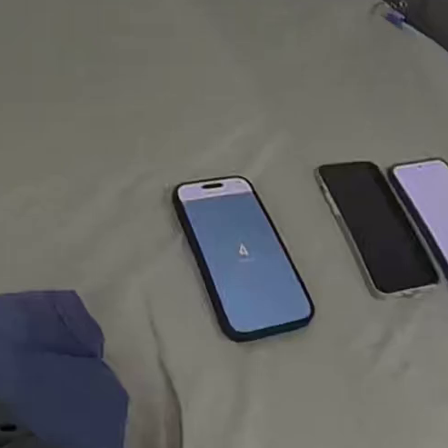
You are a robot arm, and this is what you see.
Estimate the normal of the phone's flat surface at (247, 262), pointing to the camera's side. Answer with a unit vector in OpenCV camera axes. [0.24, -0.66, -0.71]
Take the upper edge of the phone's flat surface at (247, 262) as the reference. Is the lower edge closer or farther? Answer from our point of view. closer
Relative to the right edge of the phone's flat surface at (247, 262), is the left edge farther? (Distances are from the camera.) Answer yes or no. no
